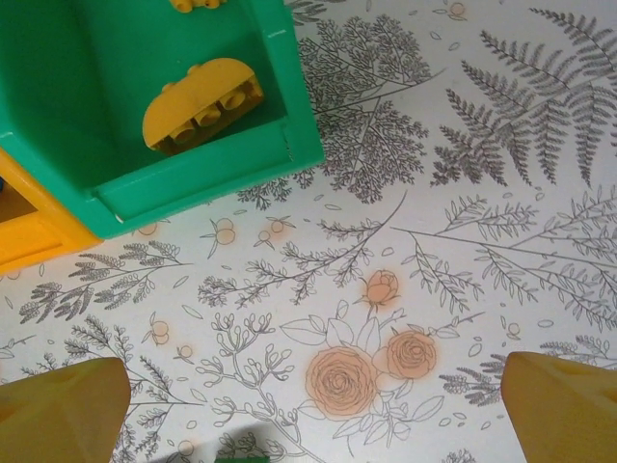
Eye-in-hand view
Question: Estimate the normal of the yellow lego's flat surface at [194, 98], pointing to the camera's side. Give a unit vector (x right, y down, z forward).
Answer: x=-0.02, y=0.00, z=-1.00

